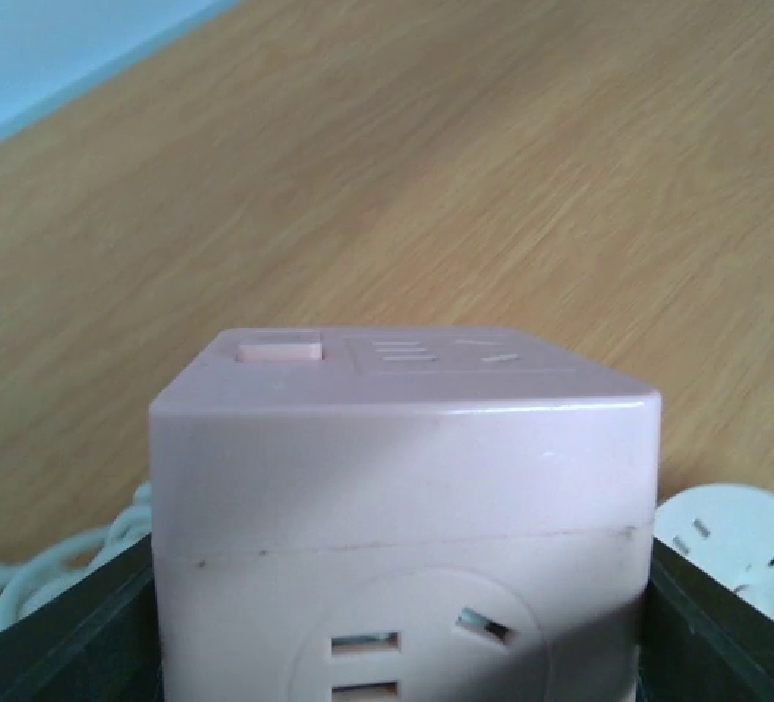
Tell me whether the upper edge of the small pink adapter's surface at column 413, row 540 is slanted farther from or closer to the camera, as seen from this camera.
closer
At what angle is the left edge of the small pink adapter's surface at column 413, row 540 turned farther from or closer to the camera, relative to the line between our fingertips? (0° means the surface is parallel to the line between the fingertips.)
closer by 8 degrees
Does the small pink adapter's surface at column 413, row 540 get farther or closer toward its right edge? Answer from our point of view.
farther
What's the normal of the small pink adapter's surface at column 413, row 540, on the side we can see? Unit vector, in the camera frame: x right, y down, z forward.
x=0.10, y=0.17, z=-0.98
